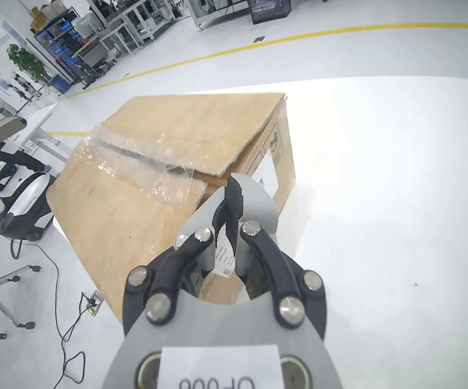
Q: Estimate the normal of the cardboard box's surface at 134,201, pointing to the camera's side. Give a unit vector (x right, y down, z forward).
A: x=-0.36, y=-0.40, z=-0.84
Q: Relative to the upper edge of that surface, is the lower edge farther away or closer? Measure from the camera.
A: closer
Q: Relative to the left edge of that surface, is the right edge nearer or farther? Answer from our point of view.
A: nearer
